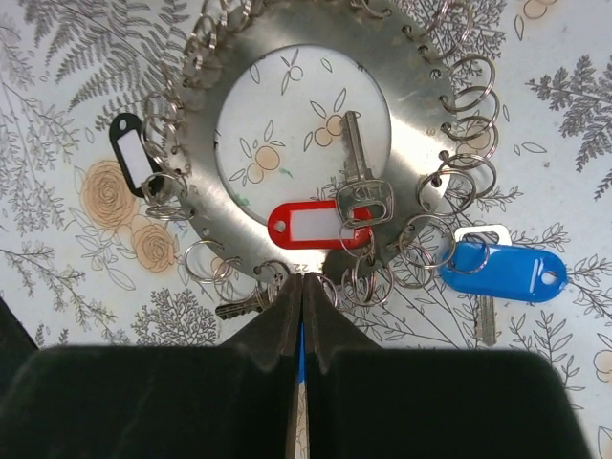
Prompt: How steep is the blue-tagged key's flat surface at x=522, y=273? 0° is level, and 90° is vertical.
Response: 9°

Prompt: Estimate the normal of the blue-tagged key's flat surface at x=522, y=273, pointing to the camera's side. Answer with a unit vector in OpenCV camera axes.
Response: (-0.14, 0.02, -0.99)

